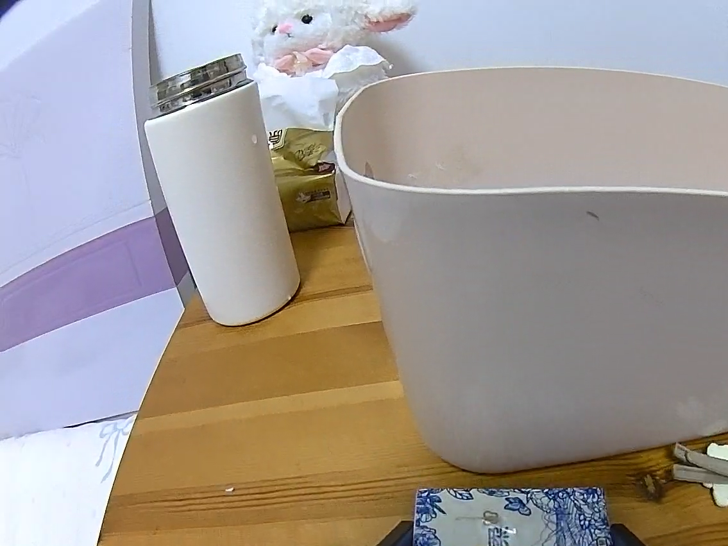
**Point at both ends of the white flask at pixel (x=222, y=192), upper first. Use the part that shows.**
(x=193, y=67) and (x=264, y=317)

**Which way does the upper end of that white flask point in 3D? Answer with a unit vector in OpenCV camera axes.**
[-0.18, -0.83, -0.53]

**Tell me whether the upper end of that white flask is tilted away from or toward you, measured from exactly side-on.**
toward

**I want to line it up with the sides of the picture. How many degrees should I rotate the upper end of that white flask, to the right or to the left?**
turn it 16 degrees right

